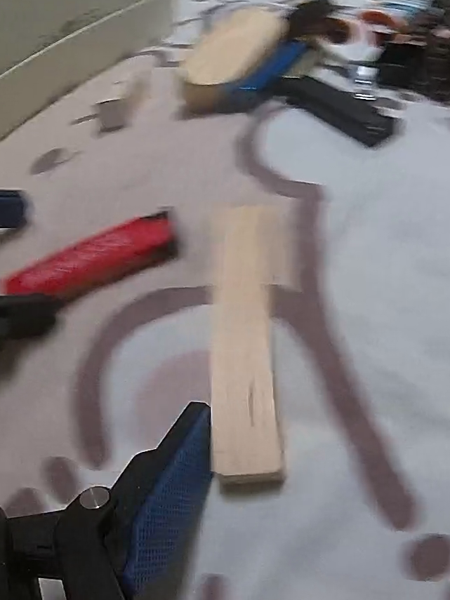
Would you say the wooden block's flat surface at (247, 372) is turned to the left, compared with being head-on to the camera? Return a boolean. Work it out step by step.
Normal (right, down, forward): [-0.20, -0.63, -0.75]
Result: True

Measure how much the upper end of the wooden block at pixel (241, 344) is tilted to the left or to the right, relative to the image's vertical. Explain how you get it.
Ends: upper (246, 206); lower (246, 482)
Result: 0 deg

